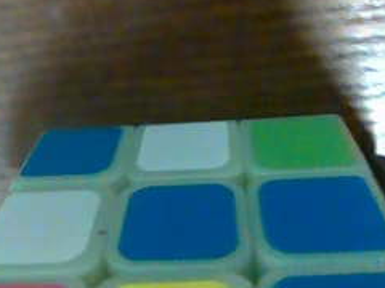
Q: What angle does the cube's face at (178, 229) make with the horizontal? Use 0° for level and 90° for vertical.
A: 86 degrees
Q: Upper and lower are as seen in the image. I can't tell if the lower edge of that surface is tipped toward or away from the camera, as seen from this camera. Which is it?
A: Toward
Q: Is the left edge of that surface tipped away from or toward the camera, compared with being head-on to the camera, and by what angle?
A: Away by 3 degrees
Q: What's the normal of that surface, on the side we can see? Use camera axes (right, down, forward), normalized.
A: (-0.03, -0.82, -0.57)
